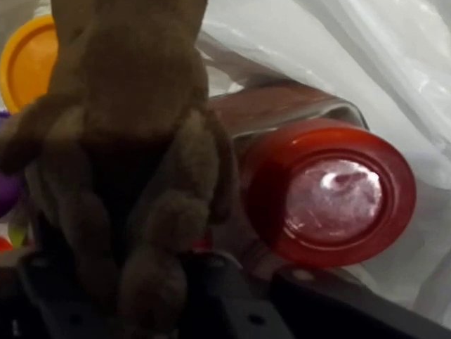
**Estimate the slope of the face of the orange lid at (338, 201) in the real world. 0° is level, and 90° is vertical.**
3 deg

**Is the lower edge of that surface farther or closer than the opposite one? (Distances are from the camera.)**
Farther

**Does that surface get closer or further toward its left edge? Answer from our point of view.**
Closer

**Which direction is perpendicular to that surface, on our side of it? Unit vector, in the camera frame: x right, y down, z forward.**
x=0.14, y=0.23, z=-0.96

